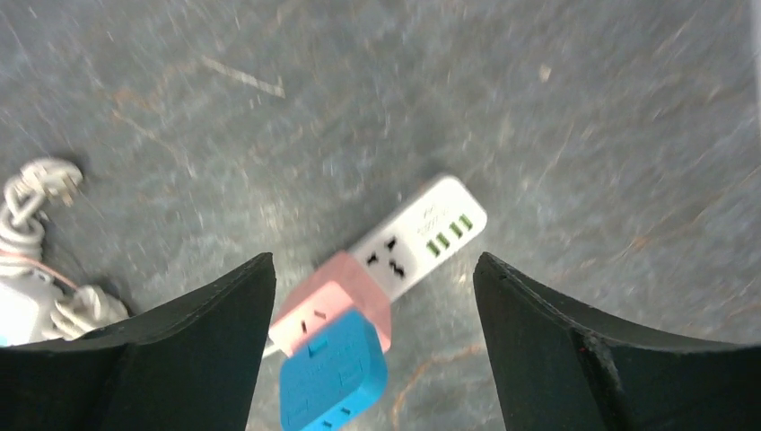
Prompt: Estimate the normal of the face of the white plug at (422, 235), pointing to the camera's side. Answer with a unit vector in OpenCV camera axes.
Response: (-0.09, 0.21, -0.97)

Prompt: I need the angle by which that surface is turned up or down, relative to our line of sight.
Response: 15 deg down.

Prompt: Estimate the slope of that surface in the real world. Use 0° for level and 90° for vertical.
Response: 3 deg.

